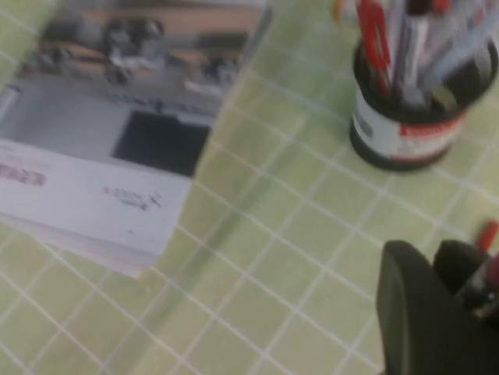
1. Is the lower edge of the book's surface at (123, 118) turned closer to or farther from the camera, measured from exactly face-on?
Closer.
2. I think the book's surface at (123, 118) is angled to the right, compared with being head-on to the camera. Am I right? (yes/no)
No.
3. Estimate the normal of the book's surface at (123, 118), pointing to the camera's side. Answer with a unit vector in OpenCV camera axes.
x=-0.12, y=-0.41, z=-0.90
